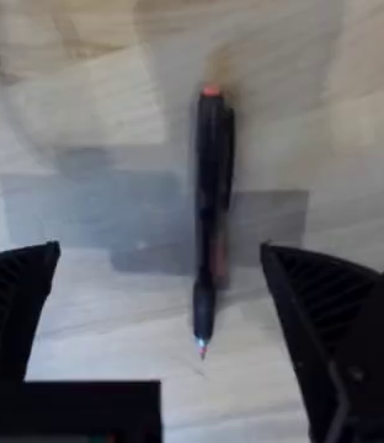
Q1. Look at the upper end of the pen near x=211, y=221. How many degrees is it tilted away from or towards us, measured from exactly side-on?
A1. 33 deg towards

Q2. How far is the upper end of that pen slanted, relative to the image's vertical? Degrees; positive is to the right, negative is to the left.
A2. 4

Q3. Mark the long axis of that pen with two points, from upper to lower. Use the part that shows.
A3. x=220, y=85 and x=202, y=358

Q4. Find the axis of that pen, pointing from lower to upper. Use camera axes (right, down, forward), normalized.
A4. (0.04, -0.87, -0.50)

